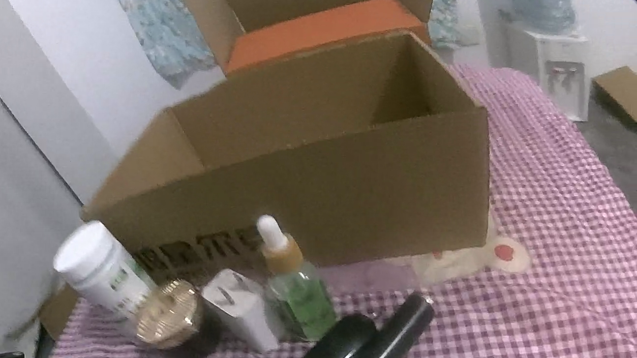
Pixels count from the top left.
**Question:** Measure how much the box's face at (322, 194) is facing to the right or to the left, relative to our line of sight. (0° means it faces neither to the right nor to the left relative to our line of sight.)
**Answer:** Left by 2 deg

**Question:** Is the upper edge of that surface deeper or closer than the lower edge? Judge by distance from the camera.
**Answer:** Closer

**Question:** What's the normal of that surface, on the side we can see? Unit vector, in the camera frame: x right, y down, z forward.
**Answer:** [-0.03, 0.59, -0.81]

